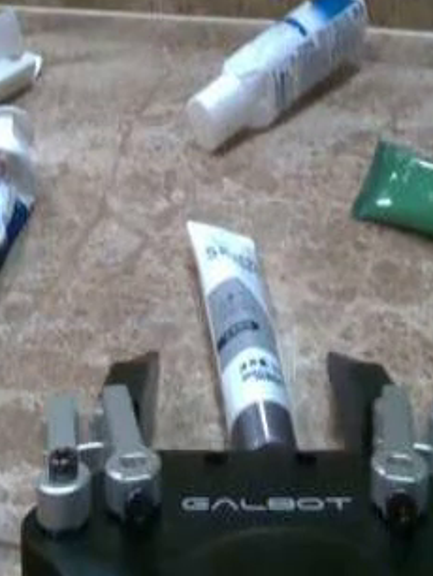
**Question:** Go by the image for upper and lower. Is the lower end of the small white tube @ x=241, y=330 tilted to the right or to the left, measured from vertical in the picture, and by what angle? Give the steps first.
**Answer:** Ends: lower x=270, y=457; upper x=214, y=210
Result: Right by 13°

